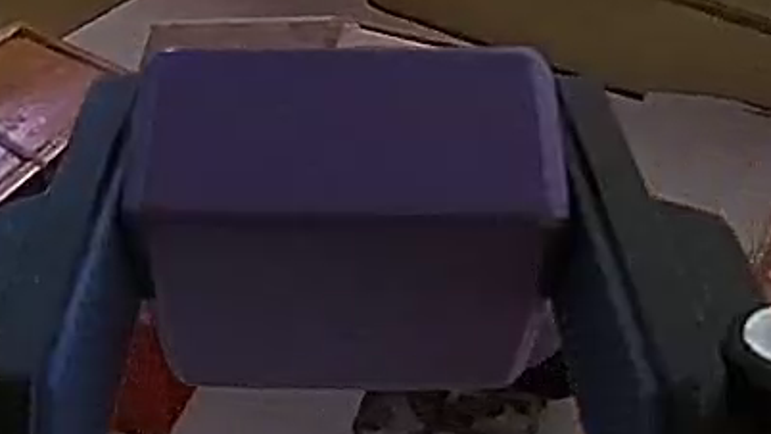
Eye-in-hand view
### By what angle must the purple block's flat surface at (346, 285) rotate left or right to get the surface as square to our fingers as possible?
Turn it right by 2 deg.

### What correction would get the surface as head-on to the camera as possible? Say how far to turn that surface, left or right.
Turn it right by 3 deg.

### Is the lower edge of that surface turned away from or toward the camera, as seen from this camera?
Away from the camera.

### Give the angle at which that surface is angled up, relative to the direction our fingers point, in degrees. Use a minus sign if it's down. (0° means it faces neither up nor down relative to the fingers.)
-18

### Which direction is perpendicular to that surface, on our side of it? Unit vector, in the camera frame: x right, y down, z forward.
x=-0.01, y=0.80, z=-0.60

